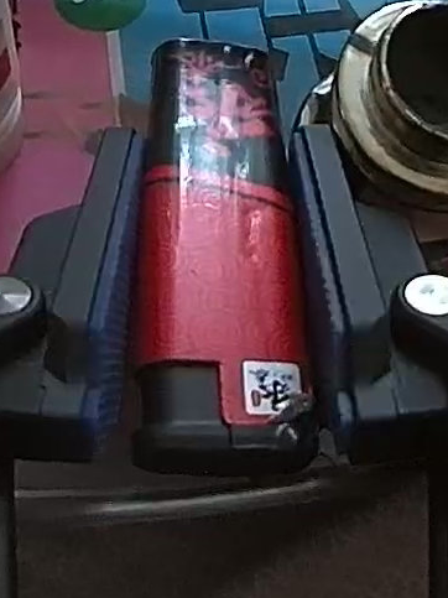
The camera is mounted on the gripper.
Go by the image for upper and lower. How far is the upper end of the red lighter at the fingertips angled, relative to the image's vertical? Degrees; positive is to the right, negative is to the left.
-1

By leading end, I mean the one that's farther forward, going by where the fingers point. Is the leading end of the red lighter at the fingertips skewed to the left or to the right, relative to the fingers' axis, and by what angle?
to the left by 1°

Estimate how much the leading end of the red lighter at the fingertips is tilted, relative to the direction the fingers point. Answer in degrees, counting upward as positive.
24

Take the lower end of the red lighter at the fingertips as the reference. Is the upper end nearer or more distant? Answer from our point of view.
more distant

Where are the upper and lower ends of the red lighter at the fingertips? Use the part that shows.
column 212, row 40 and column 222, row 476

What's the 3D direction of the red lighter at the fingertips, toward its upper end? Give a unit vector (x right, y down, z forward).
(-0.02, -0.91, 0.42)

